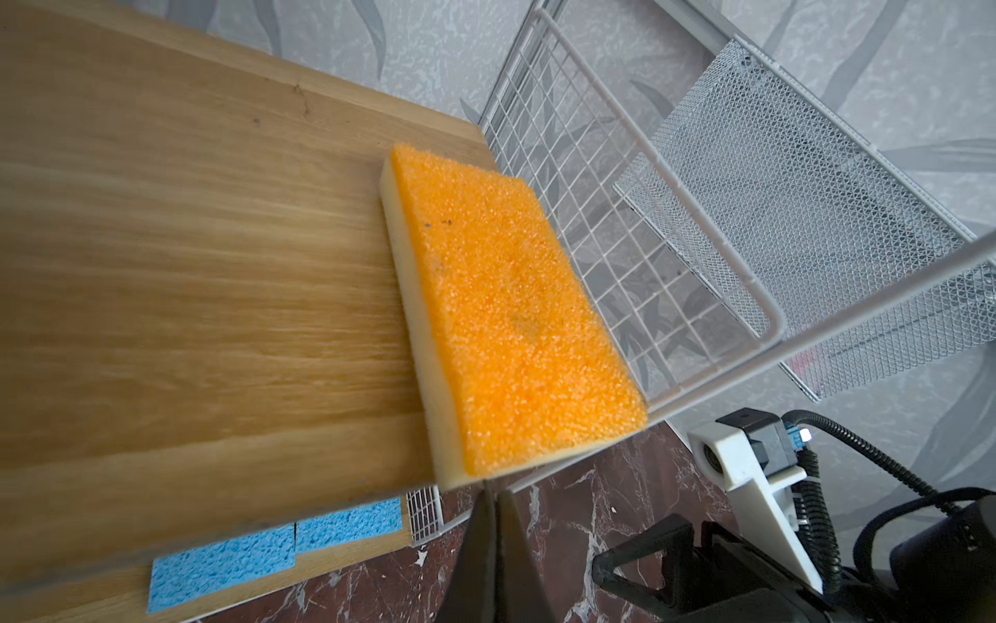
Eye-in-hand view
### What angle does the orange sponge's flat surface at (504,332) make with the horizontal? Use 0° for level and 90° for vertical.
1 degree

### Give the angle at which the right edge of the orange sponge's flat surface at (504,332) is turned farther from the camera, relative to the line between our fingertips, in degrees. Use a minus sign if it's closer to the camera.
26

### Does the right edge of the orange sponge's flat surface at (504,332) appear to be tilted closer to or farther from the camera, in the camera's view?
farther

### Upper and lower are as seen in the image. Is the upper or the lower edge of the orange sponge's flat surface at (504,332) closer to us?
lower

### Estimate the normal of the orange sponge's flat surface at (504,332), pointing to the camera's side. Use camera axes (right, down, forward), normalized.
[0.45, -0.56, -0.70]

